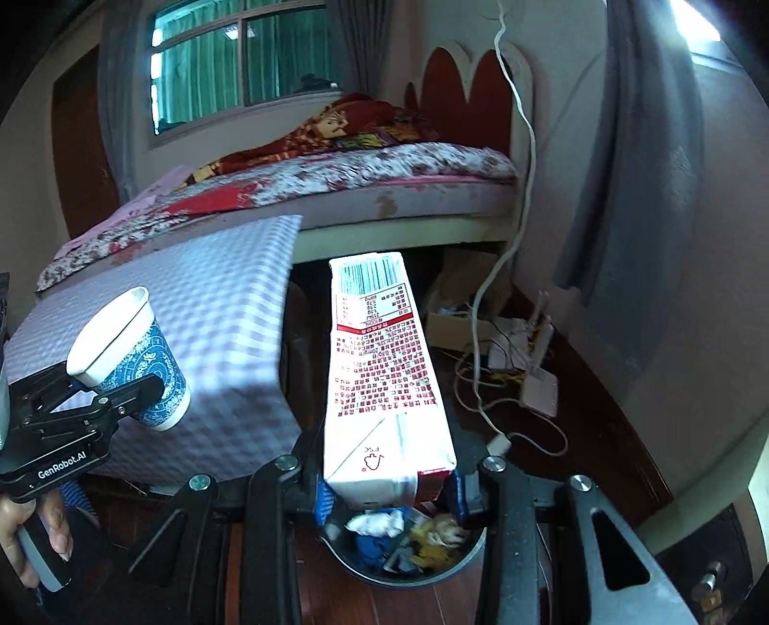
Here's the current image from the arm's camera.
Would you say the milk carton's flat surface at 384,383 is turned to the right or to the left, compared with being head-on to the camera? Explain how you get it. Normal (right, down, forward): [-0.15, -0.72, -0.68]
Result: Left.
